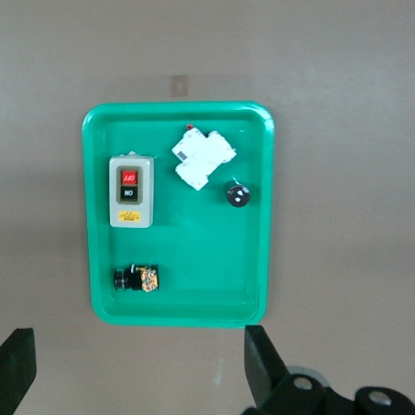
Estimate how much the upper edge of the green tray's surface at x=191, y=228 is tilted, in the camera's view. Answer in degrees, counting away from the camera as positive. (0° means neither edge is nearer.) -16
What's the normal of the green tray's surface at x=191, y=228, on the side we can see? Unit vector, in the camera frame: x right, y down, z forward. x=0.03, y=0.22, z=-0.98
